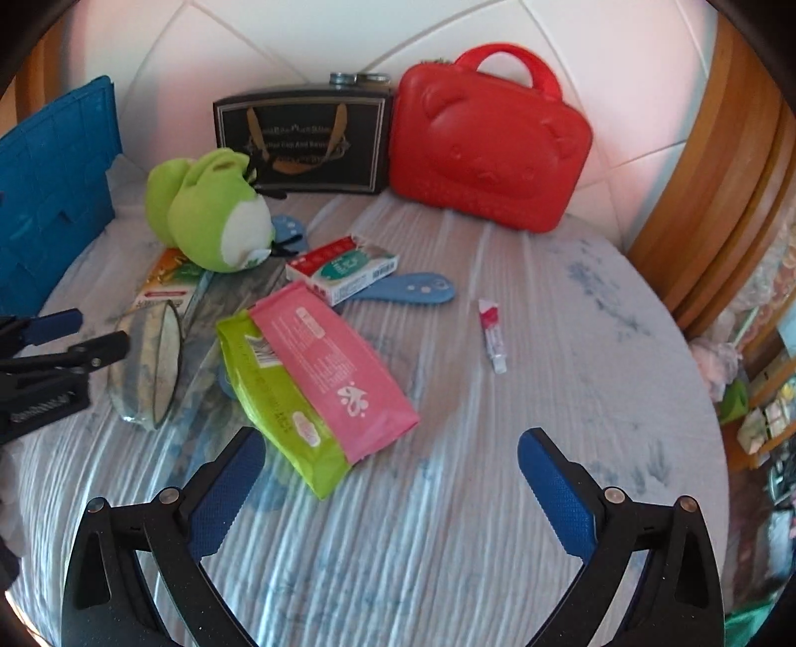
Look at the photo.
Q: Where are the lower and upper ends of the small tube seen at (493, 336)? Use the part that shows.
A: (499, 374) and (486, 298)
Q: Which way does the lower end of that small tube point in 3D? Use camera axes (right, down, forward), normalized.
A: (-0.06, 0.73, -0.68)
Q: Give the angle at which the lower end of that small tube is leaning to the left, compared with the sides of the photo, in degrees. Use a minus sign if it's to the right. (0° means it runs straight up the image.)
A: -10
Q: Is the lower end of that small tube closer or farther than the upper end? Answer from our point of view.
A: closer
